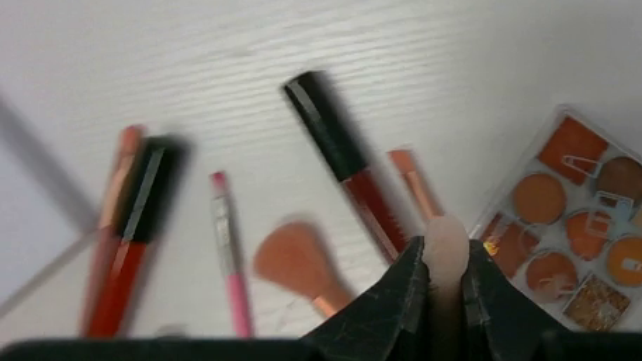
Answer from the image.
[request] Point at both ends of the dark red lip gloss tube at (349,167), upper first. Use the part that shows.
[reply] (295,77) and (401,255)
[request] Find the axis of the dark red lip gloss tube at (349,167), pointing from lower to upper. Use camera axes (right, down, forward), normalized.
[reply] [-0.51, -0.86, -0.06]
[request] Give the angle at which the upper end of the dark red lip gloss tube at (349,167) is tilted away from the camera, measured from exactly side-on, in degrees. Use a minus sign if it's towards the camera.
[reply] -4
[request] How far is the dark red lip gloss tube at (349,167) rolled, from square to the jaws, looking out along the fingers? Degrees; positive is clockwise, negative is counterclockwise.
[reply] -35
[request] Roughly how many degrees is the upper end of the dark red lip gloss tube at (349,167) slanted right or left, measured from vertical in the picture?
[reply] Left by 31°.
